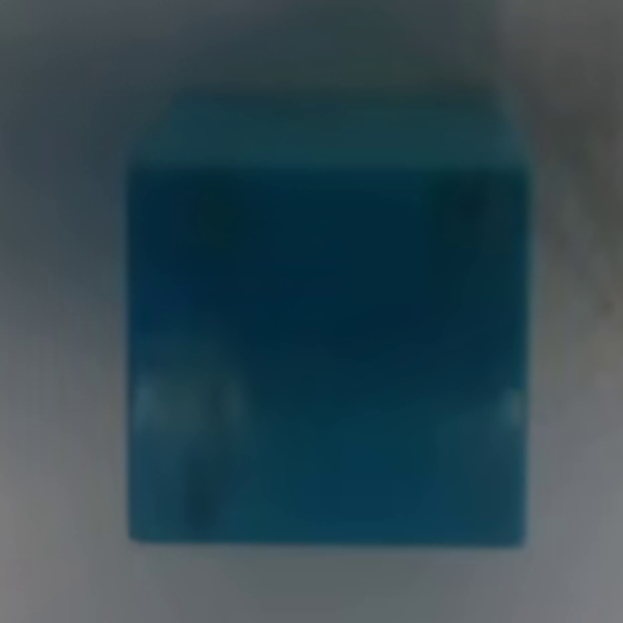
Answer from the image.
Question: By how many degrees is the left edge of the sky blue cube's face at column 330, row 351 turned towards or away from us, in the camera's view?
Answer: Away by 2 degrees.

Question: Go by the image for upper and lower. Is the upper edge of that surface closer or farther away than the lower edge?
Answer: Closer.

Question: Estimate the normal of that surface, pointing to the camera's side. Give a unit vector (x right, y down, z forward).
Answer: x=-0.04, y=0.27, z=-0.96

